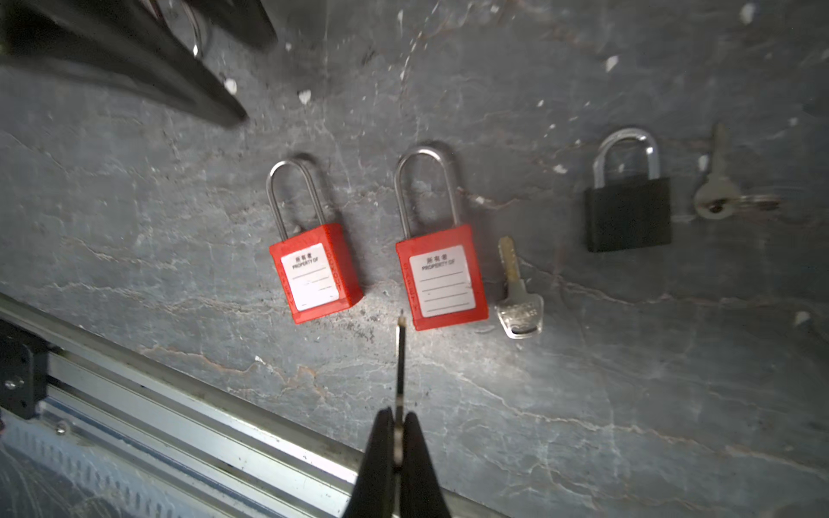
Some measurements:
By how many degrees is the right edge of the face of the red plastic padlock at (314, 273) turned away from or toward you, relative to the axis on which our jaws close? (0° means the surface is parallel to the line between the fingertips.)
Toward by 13°
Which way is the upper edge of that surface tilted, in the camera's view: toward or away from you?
Toward
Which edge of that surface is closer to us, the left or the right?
Right
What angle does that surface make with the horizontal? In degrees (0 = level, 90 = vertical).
1°
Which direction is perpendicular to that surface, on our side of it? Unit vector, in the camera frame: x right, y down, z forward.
x=-0.15, y=0.15, z=-0.98
